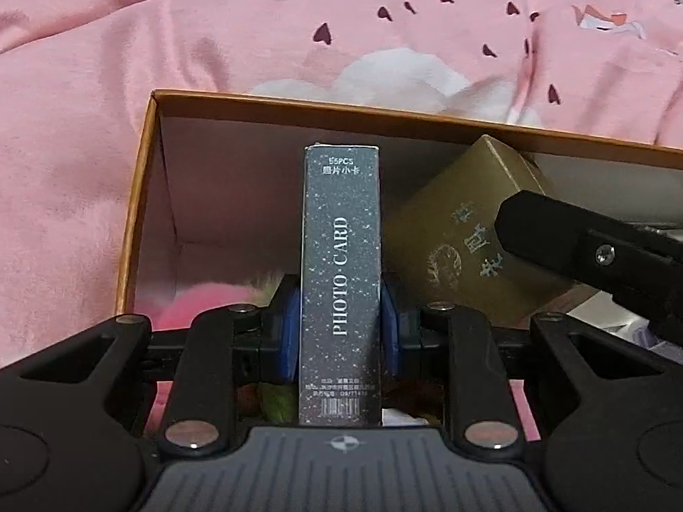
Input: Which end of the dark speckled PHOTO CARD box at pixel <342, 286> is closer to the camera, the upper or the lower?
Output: The lower end.
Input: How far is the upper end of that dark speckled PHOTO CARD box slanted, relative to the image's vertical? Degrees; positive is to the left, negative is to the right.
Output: -1
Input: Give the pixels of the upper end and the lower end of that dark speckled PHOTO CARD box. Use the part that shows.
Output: <344, 144> and <340, 427>
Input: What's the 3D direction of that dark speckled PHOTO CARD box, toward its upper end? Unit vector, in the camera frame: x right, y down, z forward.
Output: x=0.01, y=-0.95, z=0.31
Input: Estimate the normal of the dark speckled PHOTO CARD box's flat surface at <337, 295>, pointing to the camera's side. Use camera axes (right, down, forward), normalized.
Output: x=0.02, y=-0.31, z=-0.95
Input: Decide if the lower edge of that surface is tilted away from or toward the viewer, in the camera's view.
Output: Toward.
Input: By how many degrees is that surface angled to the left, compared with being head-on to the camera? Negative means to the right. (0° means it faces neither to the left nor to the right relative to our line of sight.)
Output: -1
